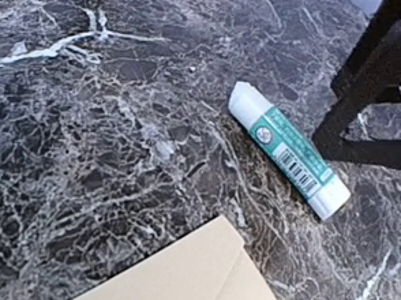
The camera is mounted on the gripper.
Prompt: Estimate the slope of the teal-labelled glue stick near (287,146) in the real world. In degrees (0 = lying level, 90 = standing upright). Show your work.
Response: Ends: upper (232,88); lower (337,209)
Axis, lower to upper (right, down, forward): (-0.67, -0.72, 0.18)
Up: (0.46, -0.60, -0.66)
Result: 1 deg

